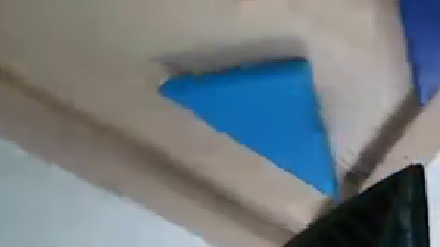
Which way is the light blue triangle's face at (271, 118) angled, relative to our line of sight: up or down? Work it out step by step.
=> Normal (right, down, forward): [-0.29, 0.44, -0.85]
Result: Down.
